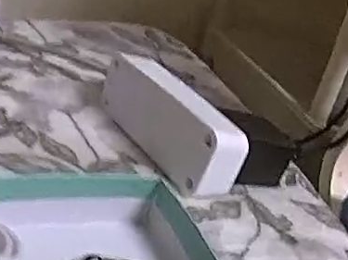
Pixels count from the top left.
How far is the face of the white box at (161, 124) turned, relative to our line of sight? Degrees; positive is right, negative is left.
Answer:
-49
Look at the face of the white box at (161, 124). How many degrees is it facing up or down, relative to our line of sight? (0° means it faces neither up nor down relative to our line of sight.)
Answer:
up by 4°
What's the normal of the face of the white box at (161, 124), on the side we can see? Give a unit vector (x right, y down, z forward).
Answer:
(-0.74, -0.05, -0.67)
